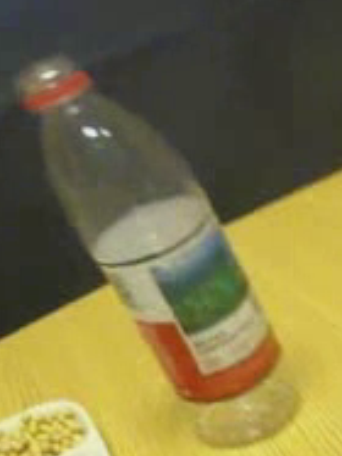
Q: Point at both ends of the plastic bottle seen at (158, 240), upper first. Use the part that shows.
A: (36, 65) and (260, 426)
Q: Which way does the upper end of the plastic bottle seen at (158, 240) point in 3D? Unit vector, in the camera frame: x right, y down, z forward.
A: [-0.45, -0.86, -0.23]
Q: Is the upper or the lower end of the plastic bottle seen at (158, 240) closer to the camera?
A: The upper end
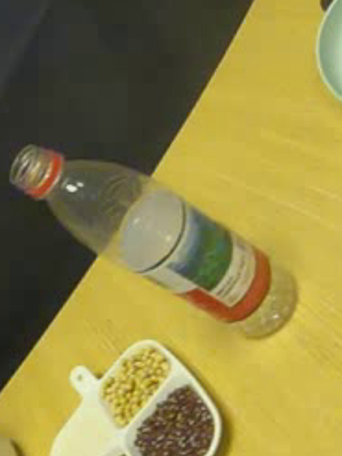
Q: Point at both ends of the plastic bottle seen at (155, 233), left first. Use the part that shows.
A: (14, 158) and (286, 320)
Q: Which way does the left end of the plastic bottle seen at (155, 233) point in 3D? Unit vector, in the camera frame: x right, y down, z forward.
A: [-0.76, -0.49, -0.42]
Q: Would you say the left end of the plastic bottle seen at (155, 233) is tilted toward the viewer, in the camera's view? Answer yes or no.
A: Yes
